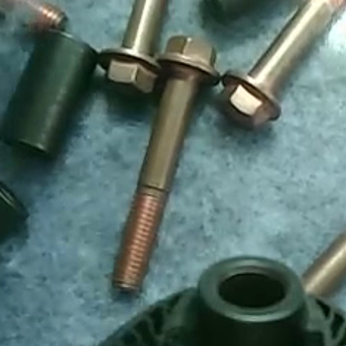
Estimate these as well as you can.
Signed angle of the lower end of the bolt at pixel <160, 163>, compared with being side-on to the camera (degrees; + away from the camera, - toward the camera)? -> -8
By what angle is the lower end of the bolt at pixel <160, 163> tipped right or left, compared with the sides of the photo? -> Left by 16°
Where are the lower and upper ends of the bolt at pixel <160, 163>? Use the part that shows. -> <124, 290> and <196, 37>
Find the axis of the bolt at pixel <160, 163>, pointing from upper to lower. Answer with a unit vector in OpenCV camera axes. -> x=-0.27, y=0.96, z=-0.13
